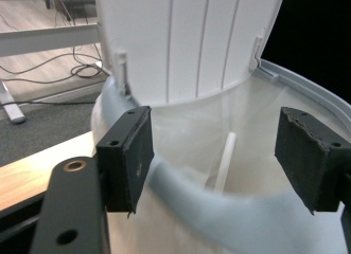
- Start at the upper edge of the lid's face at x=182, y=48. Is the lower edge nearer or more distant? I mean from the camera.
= More distant
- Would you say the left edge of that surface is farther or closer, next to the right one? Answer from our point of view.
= Closer
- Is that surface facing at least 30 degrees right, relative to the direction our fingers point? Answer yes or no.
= Yes
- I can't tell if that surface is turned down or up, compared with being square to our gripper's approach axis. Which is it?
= Down
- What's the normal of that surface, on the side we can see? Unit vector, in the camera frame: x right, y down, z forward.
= x=0.52, y=0.54, z=-0.65
